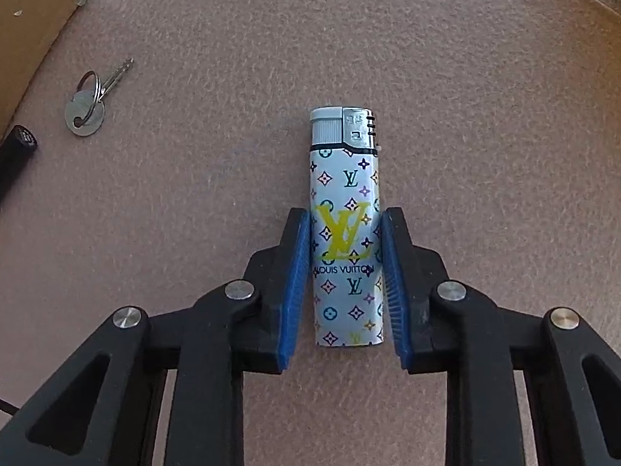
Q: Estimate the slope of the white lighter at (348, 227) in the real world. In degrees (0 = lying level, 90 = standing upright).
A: 2°
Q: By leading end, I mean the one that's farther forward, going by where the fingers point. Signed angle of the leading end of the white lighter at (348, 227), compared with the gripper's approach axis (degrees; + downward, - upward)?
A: -60
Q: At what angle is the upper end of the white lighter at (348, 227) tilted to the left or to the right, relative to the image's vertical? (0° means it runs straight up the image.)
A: To the left by 2°
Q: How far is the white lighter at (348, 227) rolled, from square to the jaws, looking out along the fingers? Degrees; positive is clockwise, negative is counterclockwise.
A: -3
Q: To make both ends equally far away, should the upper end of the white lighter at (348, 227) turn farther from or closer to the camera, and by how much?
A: 0°
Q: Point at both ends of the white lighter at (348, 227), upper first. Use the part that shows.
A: (343, 106) and (353, 347)
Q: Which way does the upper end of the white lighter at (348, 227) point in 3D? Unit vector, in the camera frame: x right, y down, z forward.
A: [-0.03, -1.00, -0.02]
